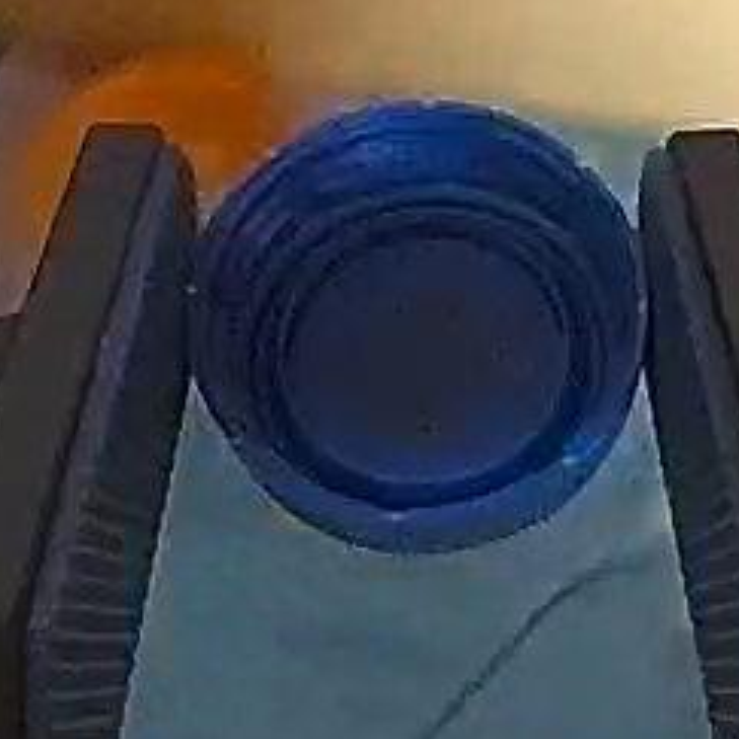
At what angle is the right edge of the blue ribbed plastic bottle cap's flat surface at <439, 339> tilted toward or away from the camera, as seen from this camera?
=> 7 degrees toward the camera
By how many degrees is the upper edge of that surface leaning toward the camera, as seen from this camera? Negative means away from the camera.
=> 5
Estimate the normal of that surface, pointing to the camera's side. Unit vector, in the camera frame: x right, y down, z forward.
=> [-0.17, 0.10, -0.98]
